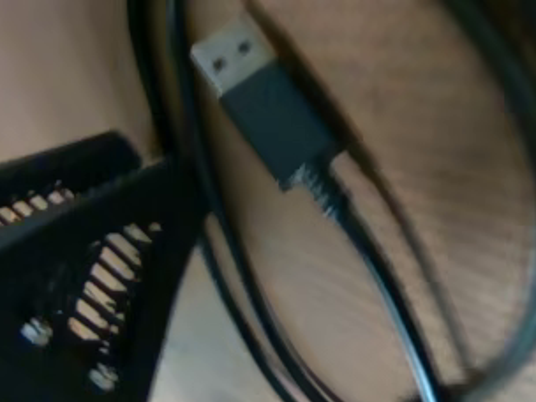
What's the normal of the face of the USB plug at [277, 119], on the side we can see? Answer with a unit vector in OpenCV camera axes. x=-0.38, y=-0.02, z=-0.93
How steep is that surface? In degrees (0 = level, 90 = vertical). 47 deg
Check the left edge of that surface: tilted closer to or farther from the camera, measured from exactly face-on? Farther from the camera
